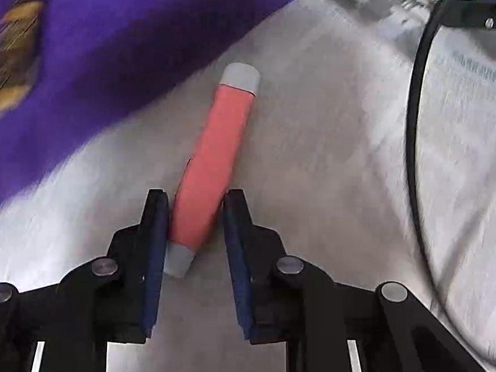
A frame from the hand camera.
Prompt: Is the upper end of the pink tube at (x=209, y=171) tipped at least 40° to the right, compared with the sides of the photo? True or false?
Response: False

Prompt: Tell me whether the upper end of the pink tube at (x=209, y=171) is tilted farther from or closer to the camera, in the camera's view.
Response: Farther

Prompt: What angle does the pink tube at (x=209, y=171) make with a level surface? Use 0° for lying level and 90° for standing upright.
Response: 1°

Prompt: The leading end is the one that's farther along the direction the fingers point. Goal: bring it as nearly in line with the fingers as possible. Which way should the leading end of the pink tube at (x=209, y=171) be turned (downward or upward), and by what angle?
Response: Turn it down by 48°

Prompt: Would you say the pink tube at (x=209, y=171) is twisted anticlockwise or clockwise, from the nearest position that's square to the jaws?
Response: Clockwise

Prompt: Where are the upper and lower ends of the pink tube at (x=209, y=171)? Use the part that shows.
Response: (x=246, y=64) and (x=169, y=276)

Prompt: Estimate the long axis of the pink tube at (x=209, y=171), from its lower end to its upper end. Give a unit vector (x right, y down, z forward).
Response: [0.28, -0.91, 0.29]

